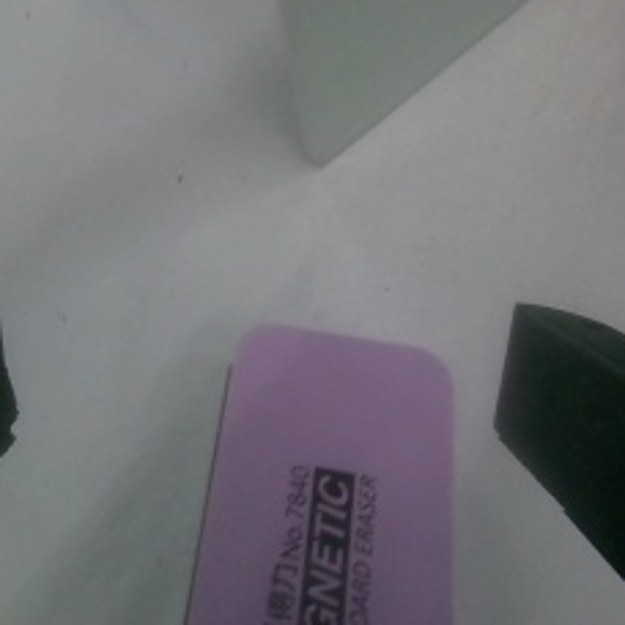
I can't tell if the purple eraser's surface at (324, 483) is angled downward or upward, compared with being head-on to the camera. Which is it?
up
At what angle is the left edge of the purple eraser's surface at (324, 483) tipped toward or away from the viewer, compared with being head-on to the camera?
toward by 11°
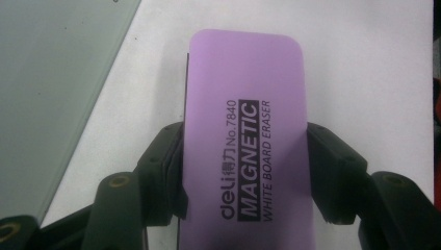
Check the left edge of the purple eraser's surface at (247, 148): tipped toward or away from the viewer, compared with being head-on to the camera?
toward
